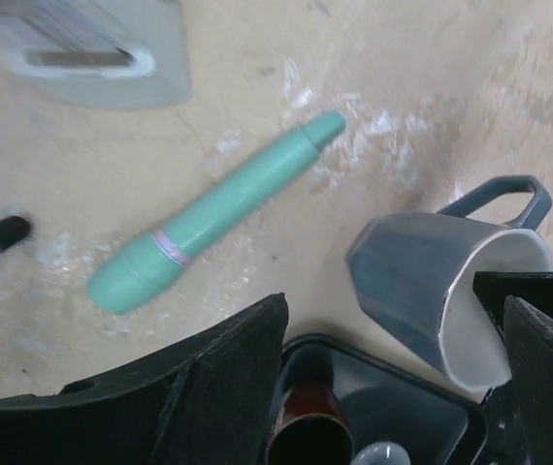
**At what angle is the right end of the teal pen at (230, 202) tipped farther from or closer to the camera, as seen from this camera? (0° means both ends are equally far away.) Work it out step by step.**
Ends: right (341, 114); left (99, 307)
Axis, left to right (right, down, forward): (0.75, -0.66, -0.06)
Result: 5° closer

